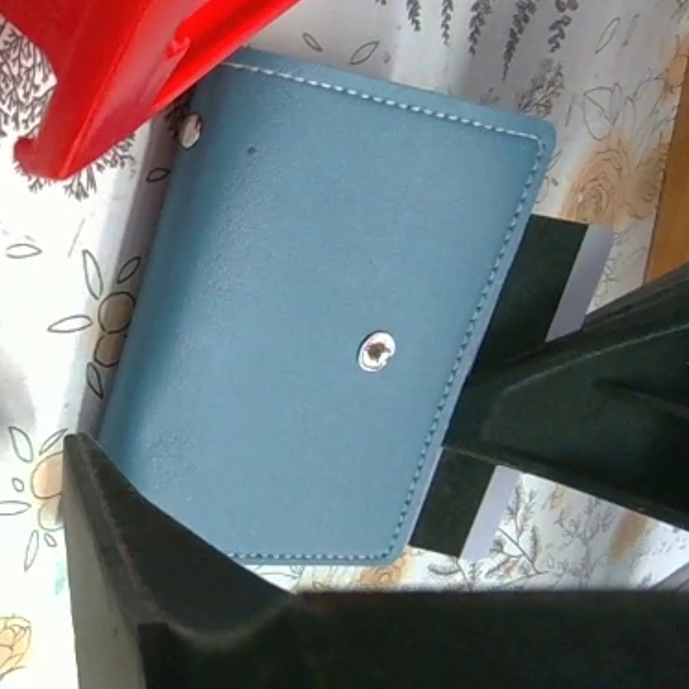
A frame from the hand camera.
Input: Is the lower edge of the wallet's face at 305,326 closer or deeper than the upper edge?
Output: deeper
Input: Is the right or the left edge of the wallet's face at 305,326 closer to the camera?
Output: left
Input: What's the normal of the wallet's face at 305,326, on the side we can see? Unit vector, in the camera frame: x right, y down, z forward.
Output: (0.64, 0.34, -0.69)
